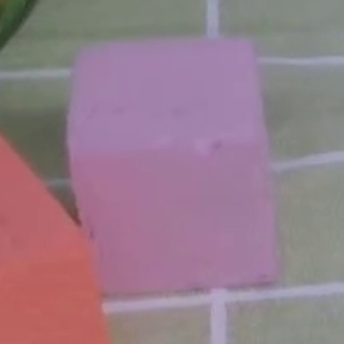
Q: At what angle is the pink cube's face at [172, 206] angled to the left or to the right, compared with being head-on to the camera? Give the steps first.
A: Normal (right, down, forward): (0.01, 0.60, -0.80)
Result: Right by 1 degree.
